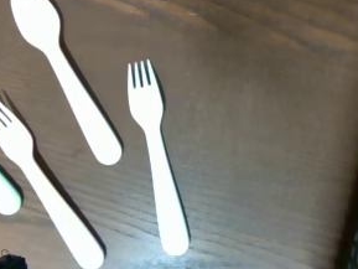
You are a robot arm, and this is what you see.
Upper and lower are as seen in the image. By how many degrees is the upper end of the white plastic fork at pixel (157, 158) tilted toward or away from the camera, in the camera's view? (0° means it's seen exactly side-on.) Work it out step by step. Ends: upper (137, 61); lower (178, 255)
Axis, lower to upper (right, down, forward): x=-0.20, y=-0.98, z=-0.01
Result: 3 deg toward the camera
